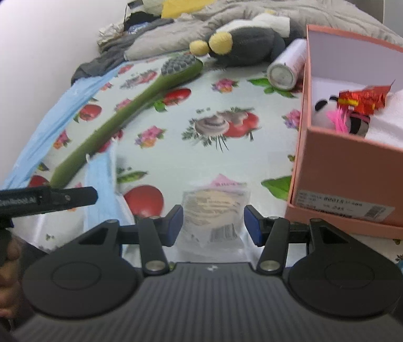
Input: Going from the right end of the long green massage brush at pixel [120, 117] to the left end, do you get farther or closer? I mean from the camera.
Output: closer
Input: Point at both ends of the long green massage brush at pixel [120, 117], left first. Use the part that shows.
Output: [53, 189] and [198, 58]
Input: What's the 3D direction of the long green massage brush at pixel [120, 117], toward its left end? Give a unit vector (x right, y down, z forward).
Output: x=-0.61, y=0.72, z=-0.33
